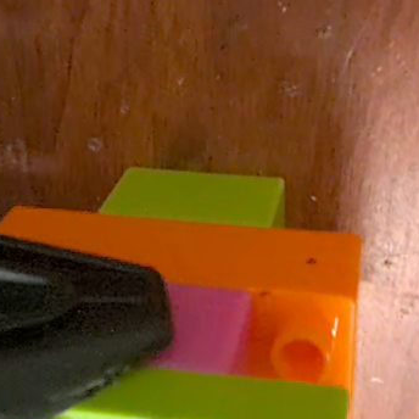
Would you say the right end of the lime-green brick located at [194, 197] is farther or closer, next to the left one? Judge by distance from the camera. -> Closer
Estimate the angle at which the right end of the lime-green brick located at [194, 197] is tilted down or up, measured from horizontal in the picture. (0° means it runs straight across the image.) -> 4° down
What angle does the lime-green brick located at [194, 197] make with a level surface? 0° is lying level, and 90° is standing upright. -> 1°
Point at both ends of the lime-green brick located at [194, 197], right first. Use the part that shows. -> [284, 204] and [101, 190]
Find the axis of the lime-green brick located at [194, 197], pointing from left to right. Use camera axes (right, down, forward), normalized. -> [0.98, 0.07, -0.19]
